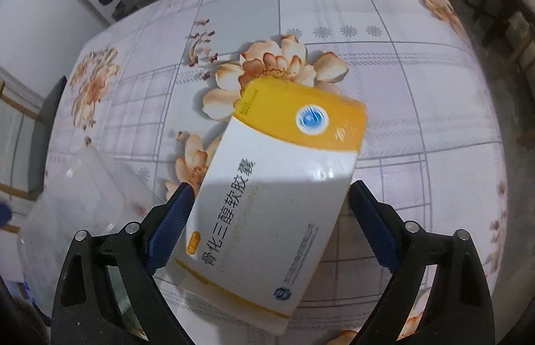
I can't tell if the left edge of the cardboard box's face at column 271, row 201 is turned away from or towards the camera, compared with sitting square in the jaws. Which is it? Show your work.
Normal (right, down, forward): x=-0.20, y=-0.11, z=-0.97
Line between the fingertips: x=1.00, y=0.00, z=-0.02
Result: Away from the camera.
